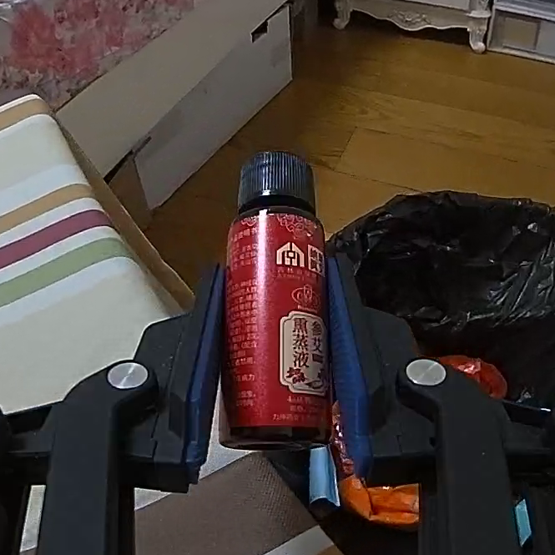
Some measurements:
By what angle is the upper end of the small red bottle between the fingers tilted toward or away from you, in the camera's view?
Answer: away by 27°
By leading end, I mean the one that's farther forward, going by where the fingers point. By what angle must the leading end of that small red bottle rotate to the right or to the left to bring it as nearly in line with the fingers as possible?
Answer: 0°
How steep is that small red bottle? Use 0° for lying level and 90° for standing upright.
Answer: 9°
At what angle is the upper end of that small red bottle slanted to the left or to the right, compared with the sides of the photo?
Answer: 0°
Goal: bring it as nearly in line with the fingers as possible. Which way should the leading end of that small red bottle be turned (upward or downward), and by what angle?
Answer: turn it down by 33°
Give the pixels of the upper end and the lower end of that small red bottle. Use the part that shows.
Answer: 274,152 and 275,448
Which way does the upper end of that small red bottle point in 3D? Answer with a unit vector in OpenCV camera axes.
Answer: (-0.01, -0.89, 0.46)
